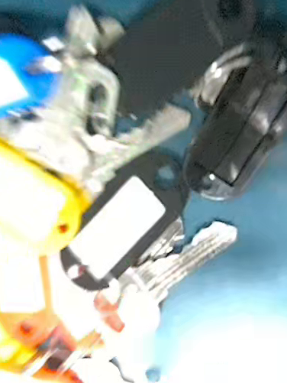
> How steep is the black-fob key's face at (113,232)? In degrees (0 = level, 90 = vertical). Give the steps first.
Normal (right, down, forward): [-0.12, 0.14, -0.98]
Up: [-0.21, 0.18, -0.96]
Result: 6 degrees
